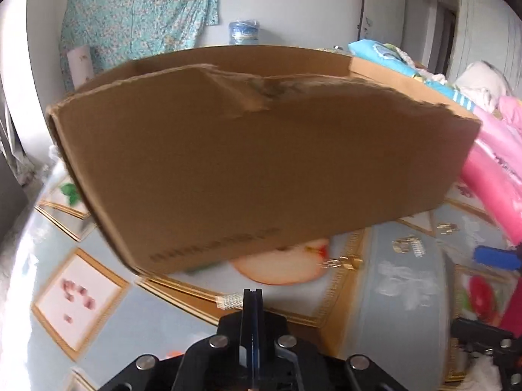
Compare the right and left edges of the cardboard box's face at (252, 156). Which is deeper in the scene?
the right edge
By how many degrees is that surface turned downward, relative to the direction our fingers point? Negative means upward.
38
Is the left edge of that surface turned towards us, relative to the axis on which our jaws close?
yes
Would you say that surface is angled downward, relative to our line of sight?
yes
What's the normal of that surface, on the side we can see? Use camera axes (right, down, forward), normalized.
[0.31, 0.65, -0.70]
